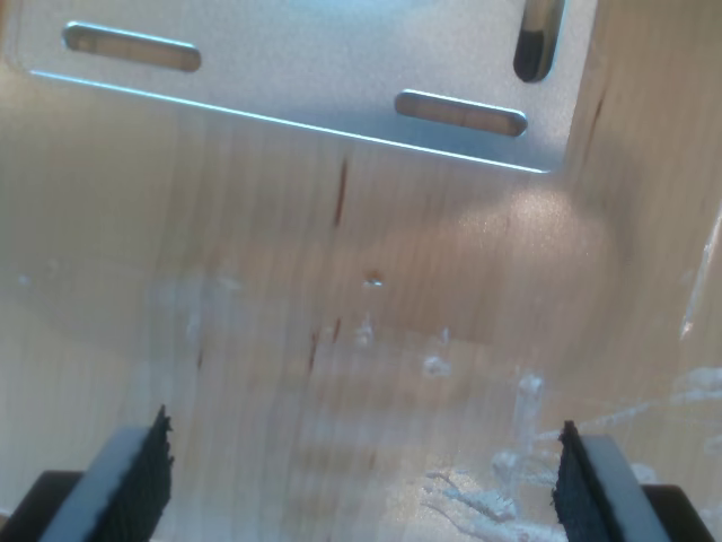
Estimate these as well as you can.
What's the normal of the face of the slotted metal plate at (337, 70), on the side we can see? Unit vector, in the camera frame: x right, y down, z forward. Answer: x=-0.01, y=0.18, z=-0.98
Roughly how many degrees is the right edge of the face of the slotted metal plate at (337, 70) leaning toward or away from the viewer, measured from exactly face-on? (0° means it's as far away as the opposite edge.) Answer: Toward by 2 deg.
